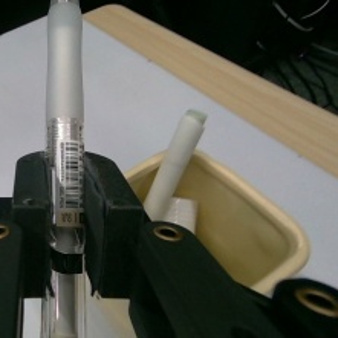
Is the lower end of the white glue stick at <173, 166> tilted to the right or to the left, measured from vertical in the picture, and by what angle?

26 degrees left

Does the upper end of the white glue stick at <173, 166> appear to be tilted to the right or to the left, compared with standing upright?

right

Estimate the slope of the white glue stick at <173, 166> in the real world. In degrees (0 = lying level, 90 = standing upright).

63 degrees

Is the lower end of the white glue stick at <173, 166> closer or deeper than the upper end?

deeper

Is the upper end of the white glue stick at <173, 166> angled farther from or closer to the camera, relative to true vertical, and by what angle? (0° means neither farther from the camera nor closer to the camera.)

25 degrees farther

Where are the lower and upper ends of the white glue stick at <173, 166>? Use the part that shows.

<148, 217> and <200, 112>

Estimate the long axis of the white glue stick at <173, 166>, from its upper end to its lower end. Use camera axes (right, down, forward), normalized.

(-0.38, 0.83, 0.42)

